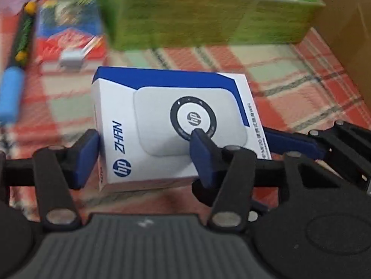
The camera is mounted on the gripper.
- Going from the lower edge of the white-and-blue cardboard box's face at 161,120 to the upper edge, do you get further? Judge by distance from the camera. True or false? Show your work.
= Normal (right, down, forward): x=0.37, y=-0.44, z=-0.82
Result: True
